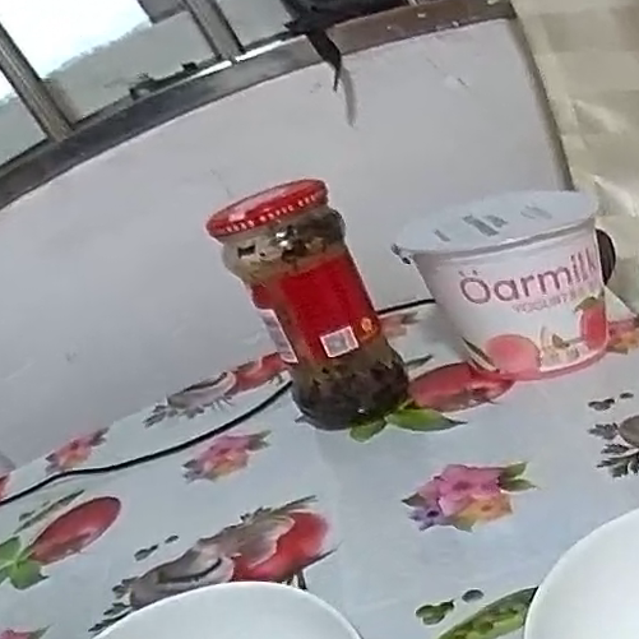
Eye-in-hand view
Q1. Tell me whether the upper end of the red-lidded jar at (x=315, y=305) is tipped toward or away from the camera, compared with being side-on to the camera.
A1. Toward

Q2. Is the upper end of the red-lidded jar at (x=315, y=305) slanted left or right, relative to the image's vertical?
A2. Left

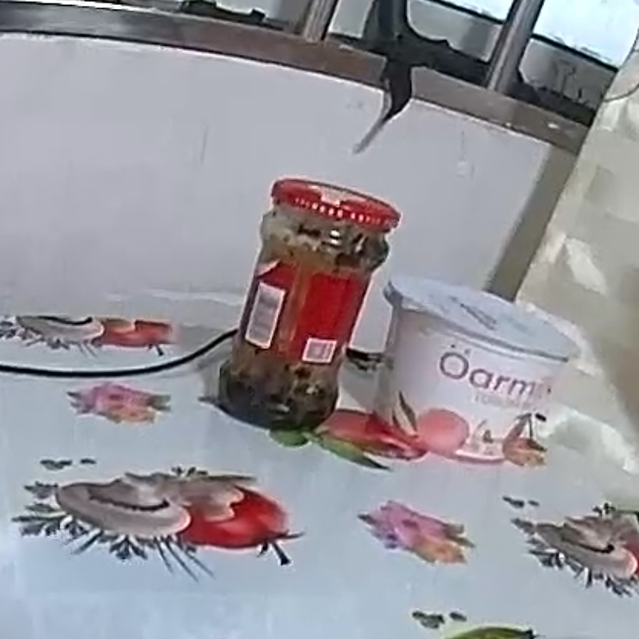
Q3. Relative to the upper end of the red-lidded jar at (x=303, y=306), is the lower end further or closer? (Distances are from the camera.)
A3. Further

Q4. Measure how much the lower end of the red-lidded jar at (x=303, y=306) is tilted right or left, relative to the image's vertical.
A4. Left by 17 degrees

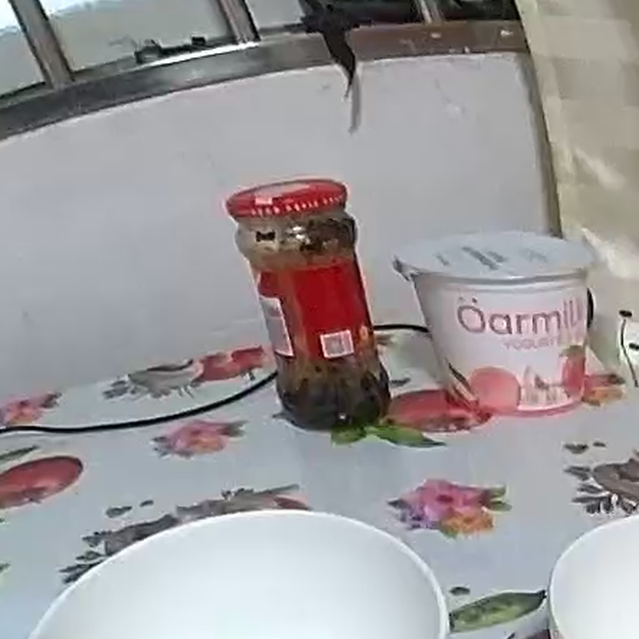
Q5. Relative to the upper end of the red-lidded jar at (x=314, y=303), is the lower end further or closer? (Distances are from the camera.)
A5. Further

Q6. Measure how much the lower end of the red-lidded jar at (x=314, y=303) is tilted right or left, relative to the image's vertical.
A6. Right by 14 degrees

